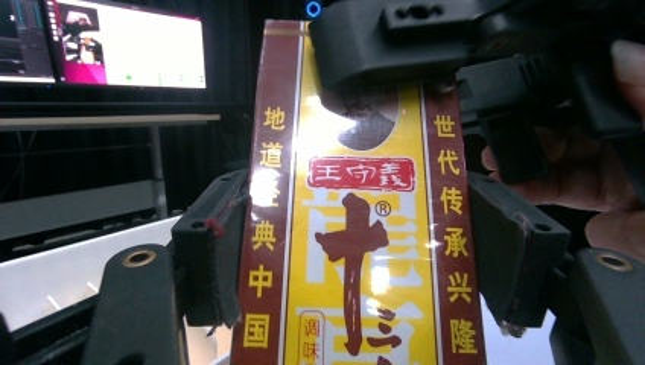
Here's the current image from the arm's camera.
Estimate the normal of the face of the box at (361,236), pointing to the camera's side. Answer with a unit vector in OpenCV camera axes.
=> [-0.02, -0.28, -0.96]
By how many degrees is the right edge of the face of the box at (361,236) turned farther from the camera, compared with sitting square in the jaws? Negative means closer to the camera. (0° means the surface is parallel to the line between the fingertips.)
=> -1
